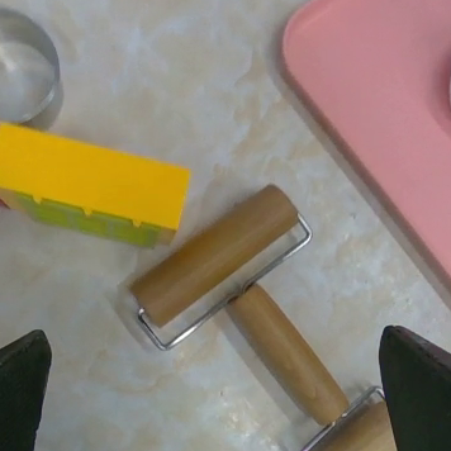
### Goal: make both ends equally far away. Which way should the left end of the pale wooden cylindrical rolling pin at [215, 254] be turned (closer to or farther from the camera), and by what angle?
turn it 11° farther from the camera

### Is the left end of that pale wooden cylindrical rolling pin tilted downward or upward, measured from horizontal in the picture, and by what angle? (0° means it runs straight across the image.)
37° down

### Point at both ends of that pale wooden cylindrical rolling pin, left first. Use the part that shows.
[142, 309] and [288, 198]

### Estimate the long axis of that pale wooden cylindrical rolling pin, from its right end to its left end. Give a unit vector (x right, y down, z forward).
x=-0.78, y=0.58, z=-0.24

